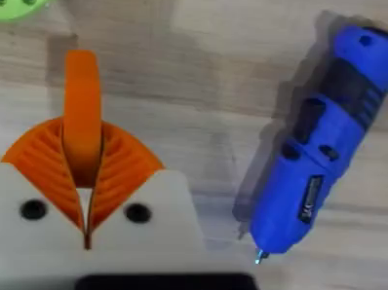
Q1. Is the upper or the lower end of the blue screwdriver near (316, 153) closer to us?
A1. the upper end

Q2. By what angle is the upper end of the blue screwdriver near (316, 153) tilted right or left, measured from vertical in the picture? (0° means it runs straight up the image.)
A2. right by 26°

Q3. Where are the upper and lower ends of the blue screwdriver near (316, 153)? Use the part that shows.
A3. (377, 28) and (262, 266)

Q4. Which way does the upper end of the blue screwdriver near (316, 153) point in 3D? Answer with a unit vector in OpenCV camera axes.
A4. x=0.25, y=-0.86, z=-0.45

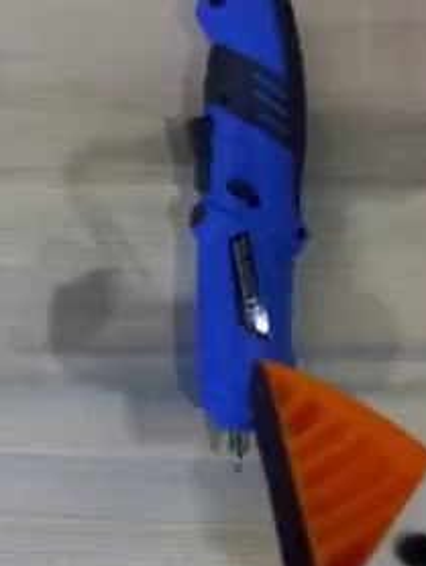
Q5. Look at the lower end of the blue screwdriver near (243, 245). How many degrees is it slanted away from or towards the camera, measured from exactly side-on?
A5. away from the camera by 1°

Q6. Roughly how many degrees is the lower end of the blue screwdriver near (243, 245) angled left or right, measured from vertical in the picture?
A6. left by 5°

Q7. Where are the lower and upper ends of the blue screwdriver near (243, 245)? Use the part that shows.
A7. (224, 468) and (264, 0)

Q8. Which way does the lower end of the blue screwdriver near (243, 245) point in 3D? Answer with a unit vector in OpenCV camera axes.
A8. x=-0.07, y=1.00, z=0.06

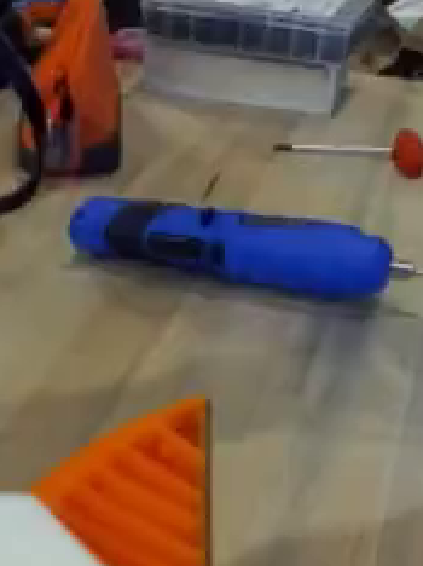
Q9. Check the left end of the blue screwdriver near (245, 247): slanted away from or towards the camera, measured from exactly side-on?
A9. away from the camera

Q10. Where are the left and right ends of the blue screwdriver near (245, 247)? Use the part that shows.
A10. (71, 220) and (421, 274)

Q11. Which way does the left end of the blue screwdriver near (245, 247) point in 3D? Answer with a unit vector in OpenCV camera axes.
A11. x=-0.96, y=-0.16, z=0.23

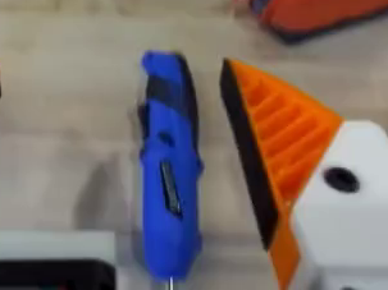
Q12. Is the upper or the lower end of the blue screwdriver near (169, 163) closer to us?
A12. the lower end

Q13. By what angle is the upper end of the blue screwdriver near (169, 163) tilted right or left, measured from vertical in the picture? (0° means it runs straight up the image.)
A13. left by 2°

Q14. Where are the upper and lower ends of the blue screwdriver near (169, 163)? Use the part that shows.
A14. (165, 51) and (174, 288)

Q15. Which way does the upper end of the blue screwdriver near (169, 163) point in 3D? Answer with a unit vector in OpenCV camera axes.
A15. x=-0.04, y=-0.97, z=0.25

